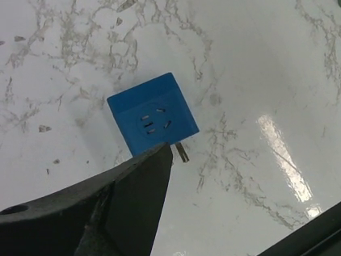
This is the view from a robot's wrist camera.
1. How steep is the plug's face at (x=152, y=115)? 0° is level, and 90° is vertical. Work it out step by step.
Normal (right, down, forward): (-0.09, -0.04, -1.00)
Up: (-0.06, -0.03, -1.00)
Result: 2 degrees.
